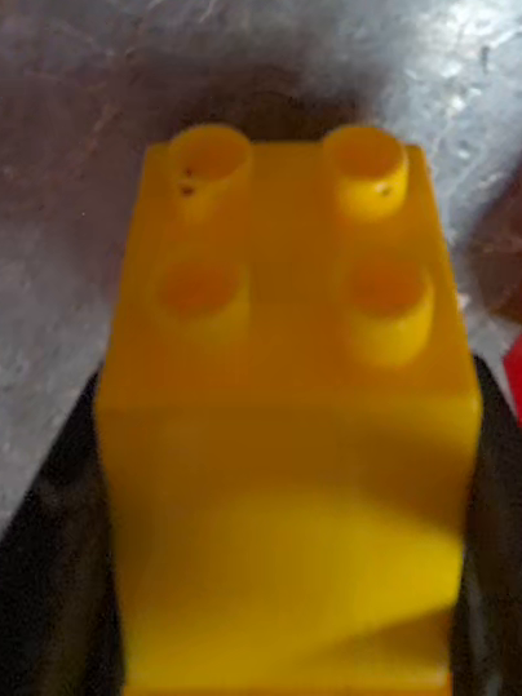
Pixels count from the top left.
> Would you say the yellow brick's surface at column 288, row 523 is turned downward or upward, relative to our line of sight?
down
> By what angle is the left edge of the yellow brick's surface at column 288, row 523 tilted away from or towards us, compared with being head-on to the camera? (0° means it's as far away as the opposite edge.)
towards by 2°
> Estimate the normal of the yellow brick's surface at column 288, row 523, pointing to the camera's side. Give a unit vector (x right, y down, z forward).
(0.00, 0.63, -0.77)
